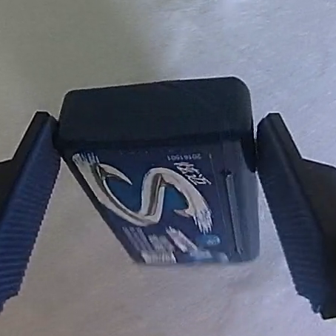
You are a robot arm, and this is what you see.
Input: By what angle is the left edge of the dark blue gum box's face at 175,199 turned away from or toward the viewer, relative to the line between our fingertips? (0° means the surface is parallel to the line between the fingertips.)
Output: 5 degrees away from the viewer
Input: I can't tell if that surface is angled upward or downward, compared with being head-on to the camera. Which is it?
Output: downward
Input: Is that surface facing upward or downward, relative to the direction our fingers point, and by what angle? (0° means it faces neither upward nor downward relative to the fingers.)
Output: 21 degrees downward
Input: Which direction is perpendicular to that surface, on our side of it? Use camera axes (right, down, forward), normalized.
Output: [-0.07, 0.82, -0.57]
